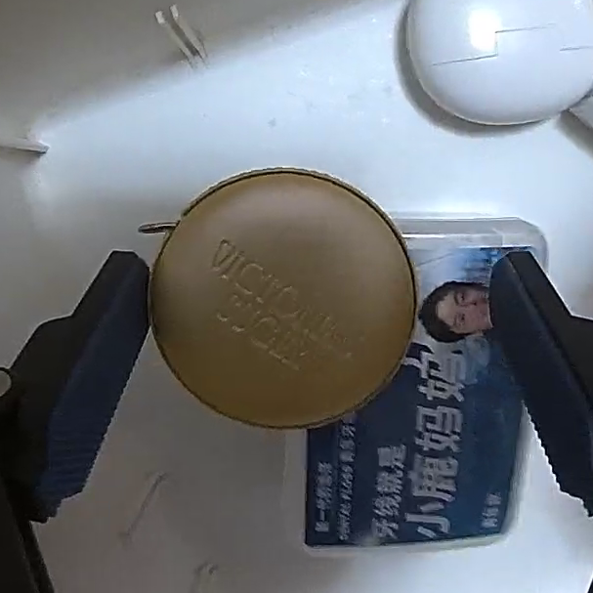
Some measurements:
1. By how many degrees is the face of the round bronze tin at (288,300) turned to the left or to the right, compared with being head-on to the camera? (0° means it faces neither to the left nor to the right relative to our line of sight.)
To the left by 2°.
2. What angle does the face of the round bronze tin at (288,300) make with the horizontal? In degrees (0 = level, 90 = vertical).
1°.
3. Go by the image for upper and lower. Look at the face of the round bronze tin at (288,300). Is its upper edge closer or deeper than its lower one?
Closer.
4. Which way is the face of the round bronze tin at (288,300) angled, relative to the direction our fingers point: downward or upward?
Upward.
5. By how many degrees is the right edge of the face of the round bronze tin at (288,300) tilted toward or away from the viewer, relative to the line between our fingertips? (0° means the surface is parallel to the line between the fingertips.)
0°.
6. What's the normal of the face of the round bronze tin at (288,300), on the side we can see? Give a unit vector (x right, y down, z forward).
(-0.02, 0.19, -0.98)
